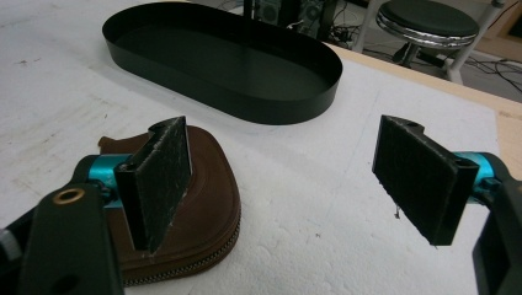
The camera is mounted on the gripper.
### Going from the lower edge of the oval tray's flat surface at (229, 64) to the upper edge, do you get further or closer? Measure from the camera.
further

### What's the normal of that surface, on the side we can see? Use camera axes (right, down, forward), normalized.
[0.07, -0.68, -0.73]

